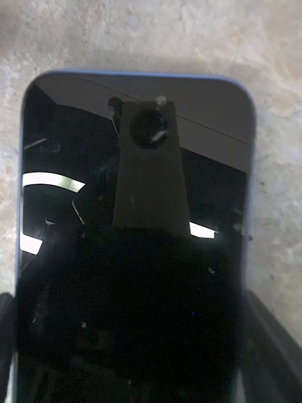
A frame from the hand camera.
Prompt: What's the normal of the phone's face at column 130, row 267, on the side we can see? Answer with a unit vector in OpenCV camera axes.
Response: (-0.02, 0.19, -0.98)

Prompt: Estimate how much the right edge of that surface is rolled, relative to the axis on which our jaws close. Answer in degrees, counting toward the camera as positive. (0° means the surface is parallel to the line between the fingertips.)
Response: 7

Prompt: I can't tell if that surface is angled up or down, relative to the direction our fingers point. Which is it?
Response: Up

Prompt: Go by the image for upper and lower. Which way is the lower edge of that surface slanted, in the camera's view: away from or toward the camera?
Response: Away

